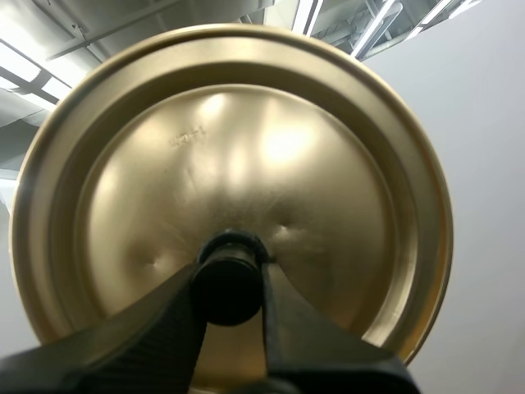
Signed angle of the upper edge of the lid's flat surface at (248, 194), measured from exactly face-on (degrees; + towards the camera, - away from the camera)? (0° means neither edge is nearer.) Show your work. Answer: Normal (right, down, forward): (0.01, 0.04, -1.00)
Result: 2
